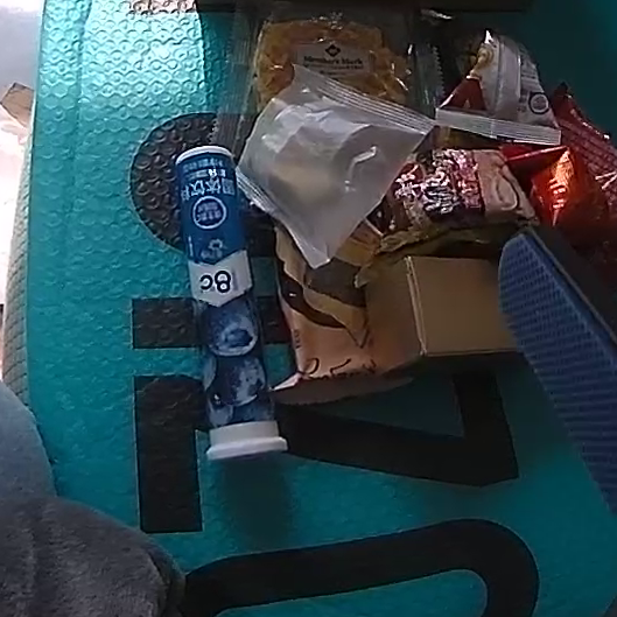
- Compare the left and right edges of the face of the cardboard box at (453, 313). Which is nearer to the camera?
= The left edge
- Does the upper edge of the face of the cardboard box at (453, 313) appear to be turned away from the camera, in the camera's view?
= Yes
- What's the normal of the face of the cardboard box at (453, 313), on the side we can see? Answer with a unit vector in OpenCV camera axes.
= [0.46, -0.29, -0.84]
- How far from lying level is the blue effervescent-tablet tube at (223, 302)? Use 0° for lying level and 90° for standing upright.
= 0°
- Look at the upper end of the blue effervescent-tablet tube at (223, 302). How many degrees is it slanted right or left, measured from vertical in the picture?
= Left by 9°
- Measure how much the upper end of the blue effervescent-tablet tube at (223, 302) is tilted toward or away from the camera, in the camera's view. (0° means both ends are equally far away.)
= Away from the camera by 17°
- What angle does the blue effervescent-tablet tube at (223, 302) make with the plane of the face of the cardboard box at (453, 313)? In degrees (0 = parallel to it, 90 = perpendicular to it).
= 2°
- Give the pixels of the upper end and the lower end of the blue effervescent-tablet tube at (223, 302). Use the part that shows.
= (199, 147) and (247, 457)
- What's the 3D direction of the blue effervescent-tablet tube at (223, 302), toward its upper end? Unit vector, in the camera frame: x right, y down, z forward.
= [-0.20, -0.95, 0.26]
